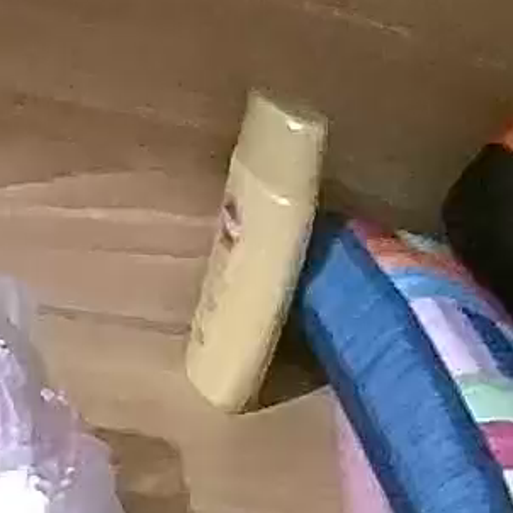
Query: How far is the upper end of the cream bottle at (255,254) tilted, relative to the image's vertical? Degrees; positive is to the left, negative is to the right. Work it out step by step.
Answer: Ends: upper (290,103); lower (210,403)
Result: -15
